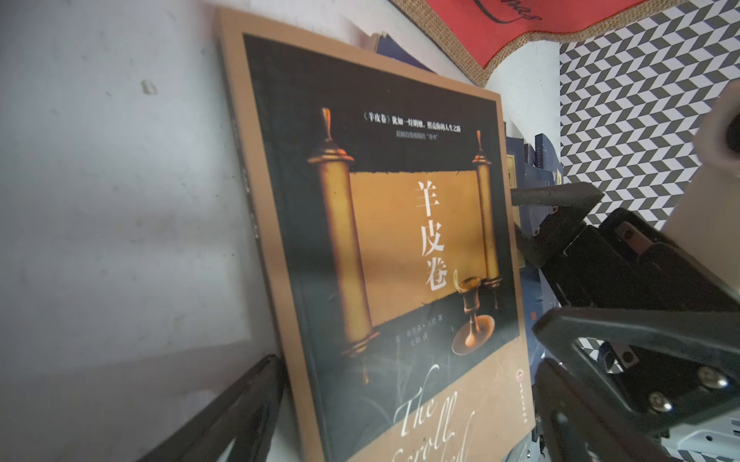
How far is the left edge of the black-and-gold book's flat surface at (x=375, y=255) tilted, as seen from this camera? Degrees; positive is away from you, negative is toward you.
-33
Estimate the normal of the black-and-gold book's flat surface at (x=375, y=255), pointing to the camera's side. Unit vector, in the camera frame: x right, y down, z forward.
x=0.53, y=-0.06, z=-0.84
